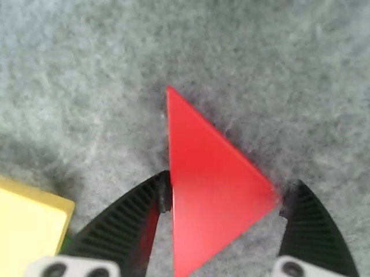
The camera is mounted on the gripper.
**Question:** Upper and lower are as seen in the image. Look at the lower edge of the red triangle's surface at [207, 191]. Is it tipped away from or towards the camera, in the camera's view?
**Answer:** Away

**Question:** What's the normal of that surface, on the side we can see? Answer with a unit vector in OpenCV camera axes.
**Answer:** [-0.09, 0.35, -0.93]

